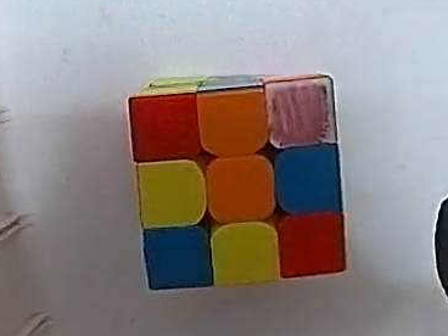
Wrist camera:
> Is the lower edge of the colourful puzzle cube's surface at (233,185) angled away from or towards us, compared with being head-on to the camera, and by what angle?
Away by 11 degrees
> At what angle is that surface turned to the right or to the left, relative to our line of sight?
0 degrees
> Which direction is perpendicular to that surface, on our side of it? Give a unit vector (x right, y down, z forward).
(-0.02, 0.17, -0.99)
